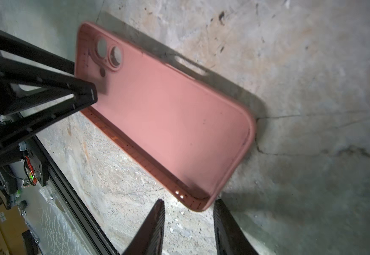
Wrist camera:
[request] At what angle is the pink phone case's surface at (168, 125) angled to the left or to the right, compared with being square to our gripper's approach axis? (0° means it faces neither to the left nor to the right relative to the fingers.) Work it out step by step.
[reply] Normal (right, down, forward): x=-0.50, y=0.23, z=-0.83
Fingers: x=0.01, y=-0.46, z=0.89
Result: 30° left
